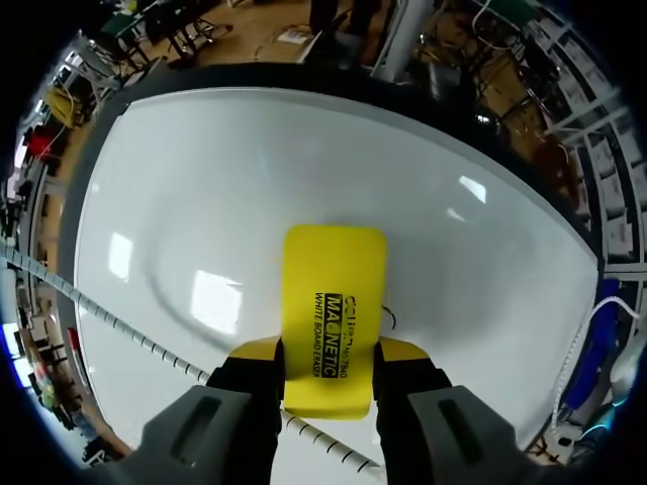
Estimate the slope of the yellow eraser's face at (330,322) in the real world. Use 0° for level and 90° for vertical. 2 degrees
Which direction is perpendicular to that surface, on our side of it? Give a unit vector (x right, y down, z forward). [-0.03, -0.10, -0.99]
